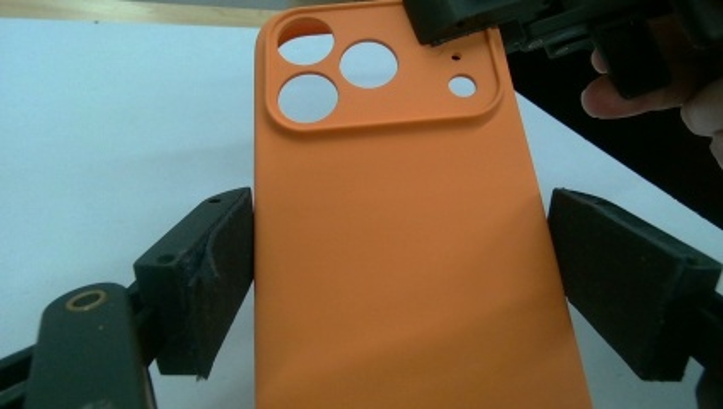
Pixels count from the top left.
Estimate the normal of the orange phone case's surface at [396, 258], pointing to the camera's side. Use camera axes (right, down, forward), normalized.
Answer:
x=0.00, y=-0.32, z=-0.95
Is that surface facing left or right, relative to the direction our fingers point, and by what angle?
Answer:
0°
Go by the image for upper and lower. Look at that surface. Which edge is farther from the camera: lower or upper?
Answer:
upper
